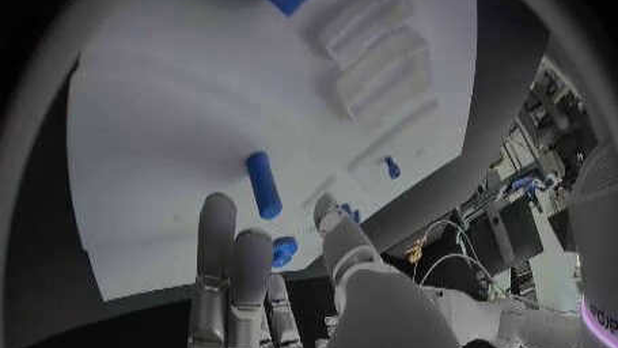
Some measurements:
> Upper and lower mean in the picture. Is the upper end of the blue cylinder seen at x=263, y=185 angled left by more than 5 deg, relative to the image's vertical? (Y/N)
Y
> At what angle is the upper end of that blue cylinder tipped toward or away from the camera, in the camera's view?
39 deg away from the camera
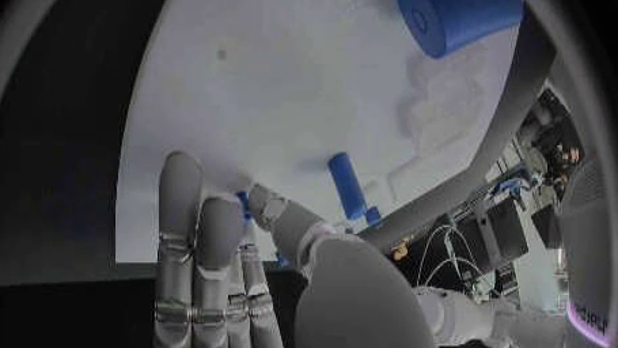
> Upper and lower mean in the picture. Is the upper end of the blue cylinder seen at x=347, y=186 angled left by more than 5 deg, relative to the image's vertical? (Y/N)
Y
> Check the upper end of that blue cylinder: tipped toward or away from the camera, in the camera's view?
away from the camera
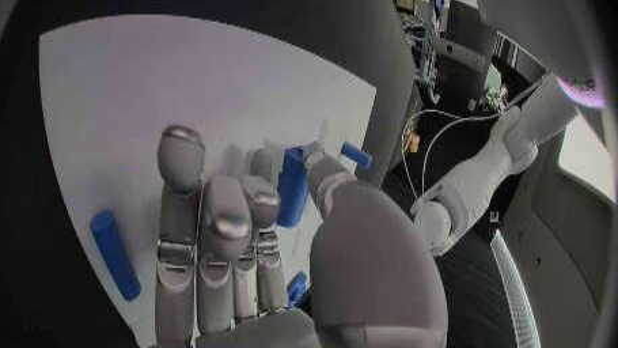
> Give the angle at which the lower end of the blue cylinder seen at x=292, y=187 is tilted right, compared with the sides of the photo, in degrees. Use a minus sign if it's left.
-2
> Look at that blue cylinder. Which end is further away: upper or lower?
the lower end
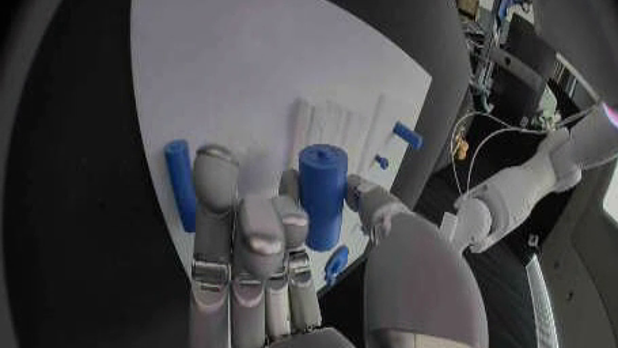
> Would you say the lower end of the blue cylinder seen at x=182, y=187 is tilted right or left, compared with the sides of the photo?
right
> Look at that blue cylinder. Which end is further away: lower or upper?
the lower end
